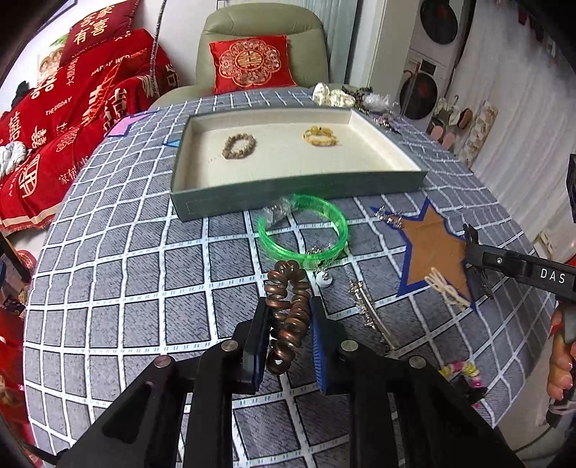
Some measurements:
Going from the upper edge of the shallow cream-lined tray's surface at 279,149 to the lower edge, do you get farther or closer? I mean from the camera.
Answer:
Closer
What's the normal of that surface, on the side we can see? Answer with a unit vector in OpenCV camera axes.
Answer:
[0.08, -0.64, -0.77]
